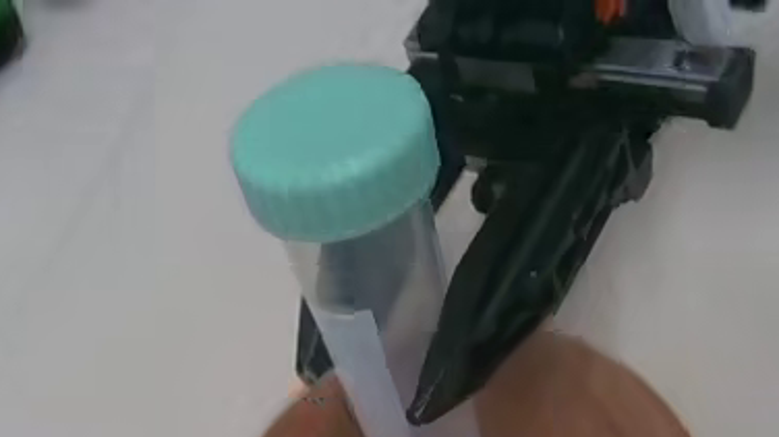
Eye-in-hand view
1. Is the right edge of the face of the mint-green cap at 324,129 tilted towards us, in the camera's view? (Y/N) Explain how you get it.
Normal (right, down, forward): (-0.21, -0.72, -0.66)
Result: Y
